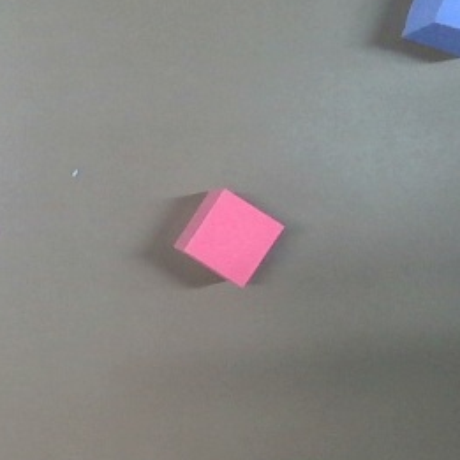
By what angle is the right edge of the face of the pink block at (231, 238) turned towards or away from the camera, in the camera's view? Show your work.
Normal (right, down, forward): x=0.23, y=0.00, z=-0.97
Result: away from the camera by 13 degrees

